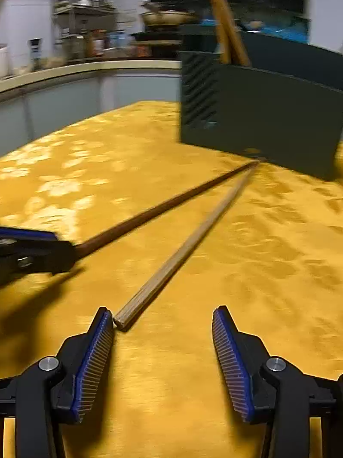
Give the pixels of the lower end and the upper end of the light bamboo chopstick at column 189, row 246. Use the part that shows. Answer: column 116, row 327 and column 259, row 163
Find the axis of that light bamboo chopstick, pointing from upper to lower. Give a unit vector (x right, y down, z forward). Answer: (-0.51, 0.49, -0.71)
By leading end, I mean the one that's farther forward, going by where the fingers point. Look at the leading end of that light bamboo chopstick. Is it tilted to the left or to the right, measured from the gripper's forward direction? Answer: To the right
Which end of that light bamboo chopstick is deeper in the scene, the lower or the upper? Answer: The upper end
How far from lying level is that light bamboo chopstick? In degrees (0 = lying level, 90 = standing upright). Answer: 1 degree
